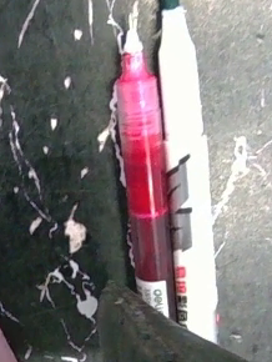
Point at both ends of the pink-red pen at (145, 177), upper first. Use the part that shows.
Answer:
(131, 30) and (158, 319)
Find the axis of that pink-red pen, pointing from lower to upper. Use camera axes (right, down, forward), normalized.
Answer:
x=-0.10, y=-0.95, z=-0.30
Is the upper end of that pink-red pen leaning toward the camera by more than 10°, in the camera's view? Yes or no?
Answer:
Yes.
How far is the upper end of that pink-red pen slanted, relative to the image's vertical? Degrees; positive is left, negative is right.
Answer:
5
